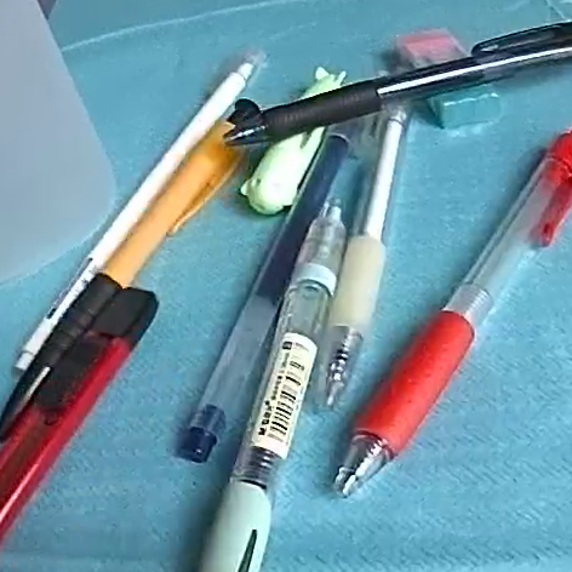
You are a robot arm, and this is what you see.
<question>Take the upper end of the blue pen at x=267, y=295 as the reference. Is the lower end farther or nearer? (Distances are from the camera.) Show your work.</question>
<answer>Ends: lower x=192, y=461; upper x=341, y=130
Axis, upper to lower (right, down, forward): x=-0.33, y=0.75, z=-0.58
Result: Nearer</answer>
